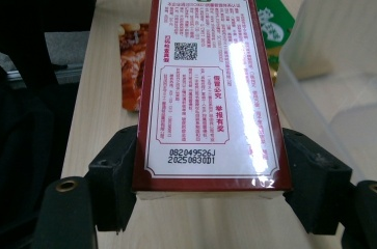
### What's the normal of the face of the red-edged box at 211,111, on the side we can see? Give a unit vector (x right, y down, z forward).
x=0.00, y=-0.42, z=-0.91

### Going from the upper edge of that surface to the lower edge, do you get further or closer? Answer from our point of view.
Closer.

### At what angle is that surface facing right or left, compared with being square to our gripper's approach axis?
Left by 1 deg.

